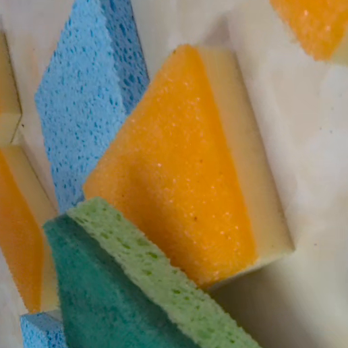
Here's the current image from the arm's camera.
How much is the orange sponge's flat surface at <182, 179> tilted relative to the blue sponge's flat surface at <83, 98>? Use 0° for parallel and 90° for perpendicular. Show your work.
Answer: Normal (right, down, forward): [-0.87, 0.07, -0.48]
Other normal: [-0.89, 0.08, -0.46]
Result: 2°
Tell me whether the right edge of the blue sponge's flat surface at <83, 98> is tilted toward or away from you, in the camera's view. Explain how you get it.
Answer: Normal (right, down, forward): [-0.89, 0.08, -0.46]
Result: toward me
